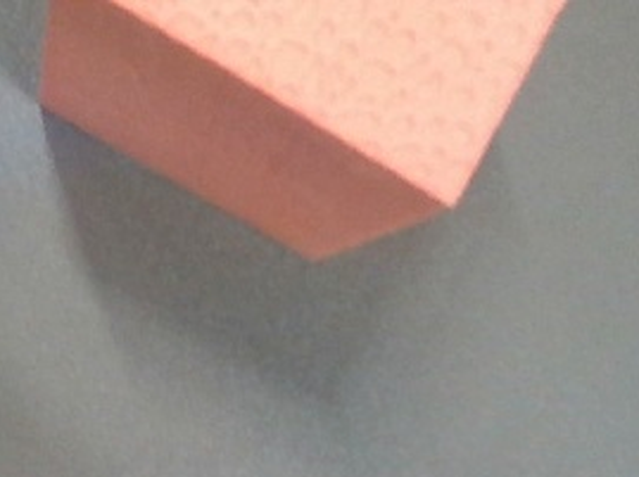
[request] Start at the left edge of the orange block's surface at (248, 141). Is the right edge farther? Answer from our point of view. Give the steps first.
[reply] Normal (right, down, forward): x=-0.45, y=0.85, z=-0.26
Result: No.
